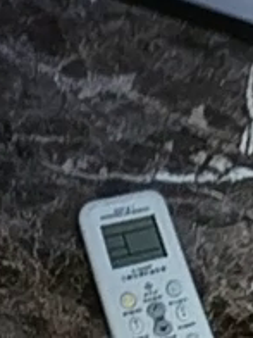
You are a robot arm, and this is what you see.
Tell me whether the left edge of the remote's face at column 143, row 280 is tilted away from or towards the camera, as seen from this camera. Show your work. Normal (right, down, forward): x=0.15, y=-0.38, z=-0.91
Result: Towards
